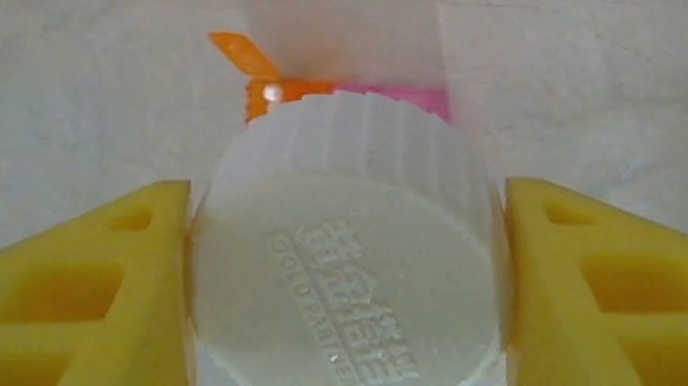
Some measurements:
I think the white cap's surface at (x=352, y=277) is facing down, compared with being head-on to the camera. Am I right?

Yep

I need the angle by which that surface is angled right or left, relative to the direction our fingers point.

6 degrees left

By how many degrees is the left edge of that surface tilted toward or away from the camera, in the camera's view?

6 degrees away from the camera

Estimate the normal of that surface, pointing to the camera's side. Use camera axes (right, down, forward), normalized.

(-0.09, 0.57, -0.82)

